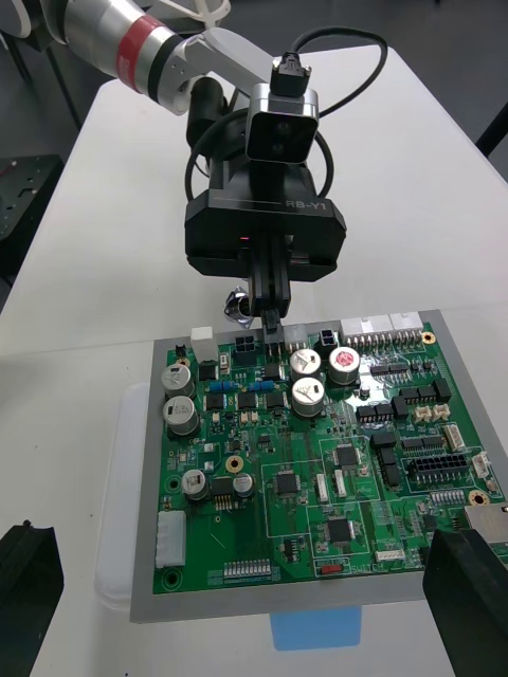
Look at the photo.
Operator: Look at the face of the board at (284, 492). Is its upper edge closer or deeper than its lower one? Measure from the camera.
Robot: deeper
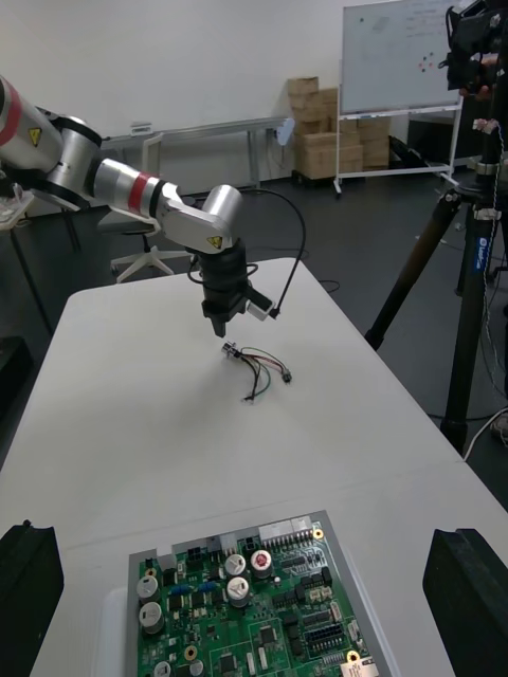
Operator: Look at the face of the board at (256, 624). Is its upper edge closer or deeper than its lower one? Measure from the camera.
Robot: deeper
